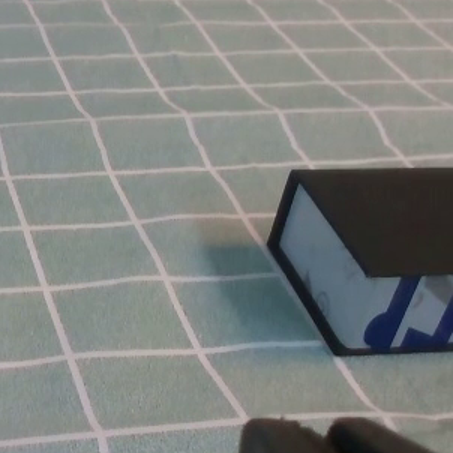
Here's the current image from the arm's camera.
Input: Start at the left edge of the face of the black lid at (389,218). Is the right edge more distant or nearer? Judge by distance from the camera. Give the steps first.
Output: Normal (right, down, forward): x=0.20, y=-0.81, z=-0.55
Result: More distant
